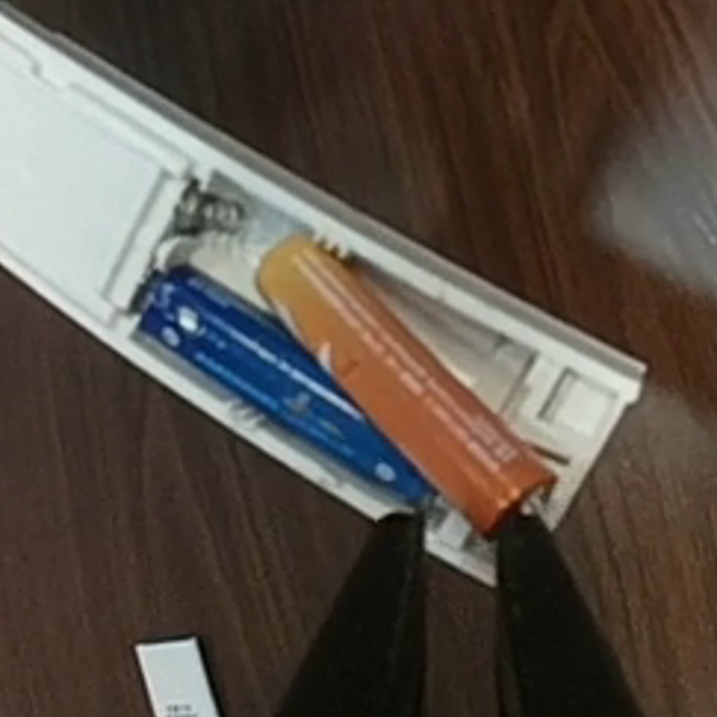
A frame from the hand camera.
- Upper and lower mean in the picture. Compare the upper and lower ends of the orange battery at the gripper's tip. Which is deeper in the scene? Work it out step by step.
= Ends: upper [277, 245]; lower [523, 511]
Axis, lower to upper (right, down, forward): [-0.61, -0.69, 0.38]
Result: The upper end.
